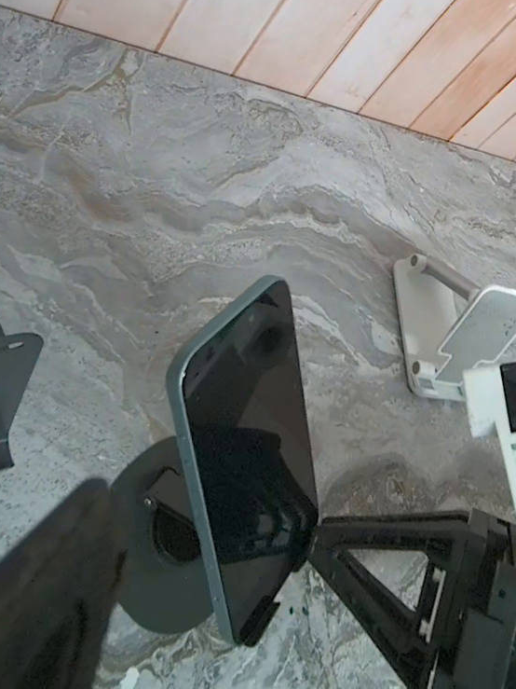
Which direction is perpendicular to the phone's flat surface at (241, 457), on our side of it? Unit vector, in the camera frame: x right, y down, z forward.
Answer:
(0.77, 0.23, -0.59)
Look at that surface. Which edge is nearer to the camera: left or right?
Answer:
Left.
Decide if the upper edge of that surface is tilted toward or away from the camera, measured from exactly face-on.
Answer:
Toward.
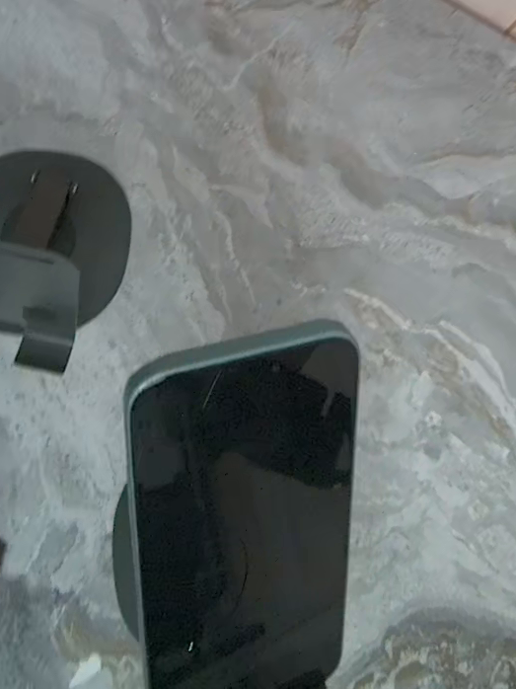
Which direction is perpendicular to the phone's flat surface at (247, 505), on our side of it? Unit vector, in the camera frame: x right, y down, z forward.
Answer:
(0.32, 0.57, -0.76)
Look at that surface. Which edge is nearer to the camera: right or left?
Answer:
Left.
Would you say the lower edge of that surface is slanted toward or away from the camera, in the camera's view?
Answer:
Away.
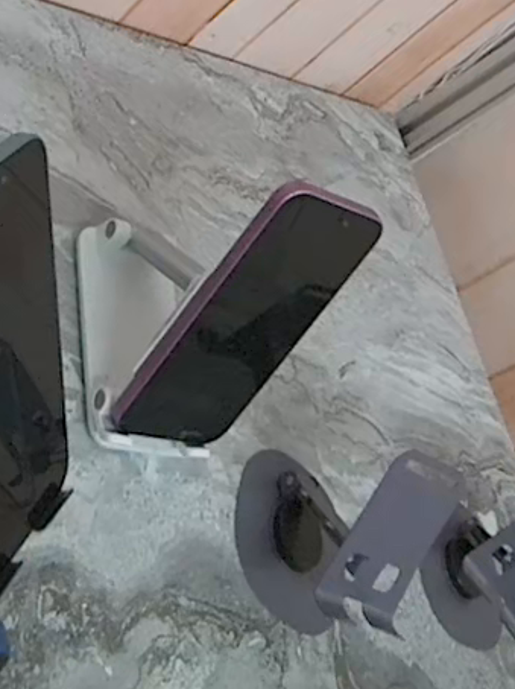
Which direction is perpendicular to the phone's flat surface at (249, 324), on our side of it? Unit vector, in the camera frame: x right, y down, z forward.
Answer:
(0.41, 0.73, -0.55)
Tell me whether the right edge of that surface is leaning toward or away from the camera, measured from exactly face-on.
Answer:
Away.
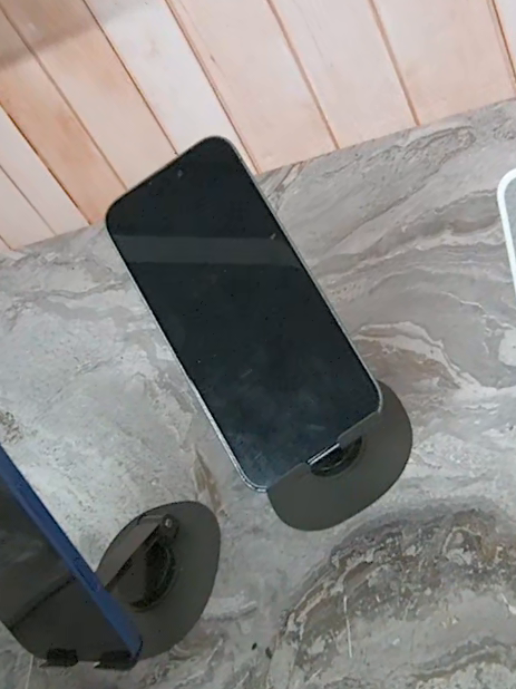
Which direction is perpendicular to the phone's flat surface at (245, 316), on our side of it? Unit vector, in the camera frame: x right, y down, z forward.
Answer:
(-0.19, -0.14, -0.97)
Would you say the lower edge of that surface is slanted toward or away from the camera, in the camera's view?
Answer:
Toward.
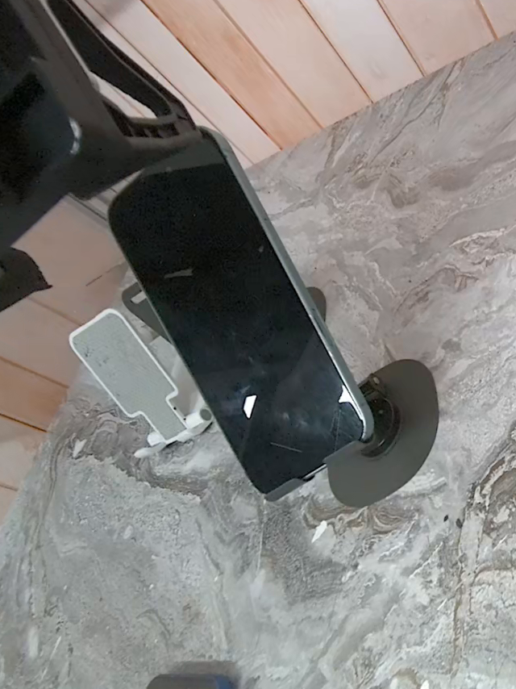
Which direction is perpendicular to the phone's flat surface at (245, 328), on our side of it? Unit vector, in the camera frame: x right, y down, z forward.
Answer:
(-0.57, 0.07, -0.82)
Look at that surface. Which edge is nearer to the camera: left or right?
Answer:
Right.
